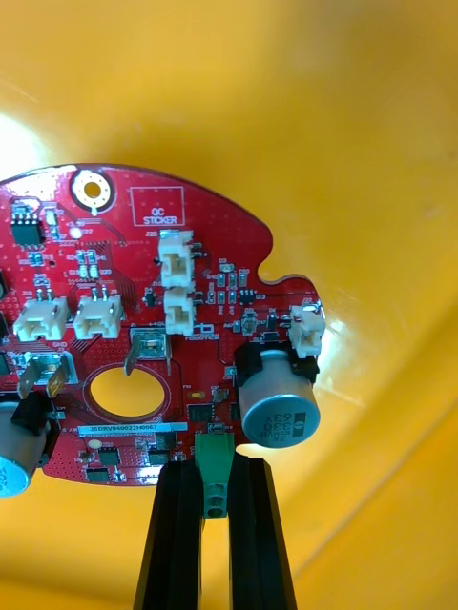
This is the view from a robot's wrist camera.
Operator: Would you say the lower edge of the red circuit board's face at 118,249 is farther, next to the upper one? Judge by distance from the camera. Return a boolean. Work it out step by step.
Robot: Normal (right, down, forward): (0.09, 0.48, -0.87)
Result: True
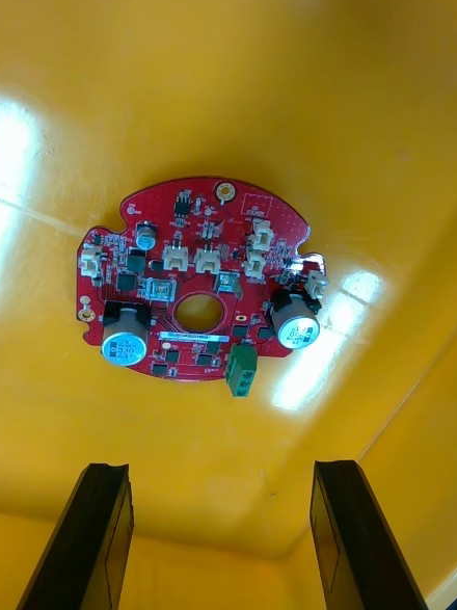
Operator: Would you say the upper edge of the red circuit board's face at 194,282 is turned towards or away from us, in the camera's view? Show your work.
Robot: Normal (right, down, forward): (0.14, 0.58, -0.80)
Result: Towards us.
